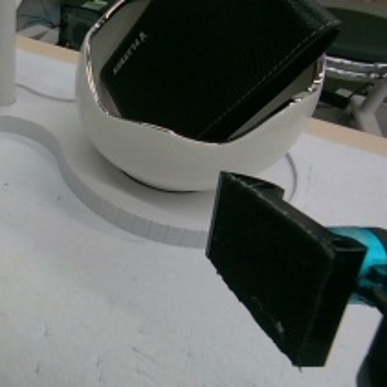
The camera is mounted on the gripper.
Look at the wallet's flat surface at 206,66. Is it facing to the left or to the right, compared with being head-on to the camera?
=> Left.
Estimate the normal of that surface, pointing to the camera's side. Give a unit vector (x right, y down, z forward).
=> [-0.59, -0.04, -0.80]
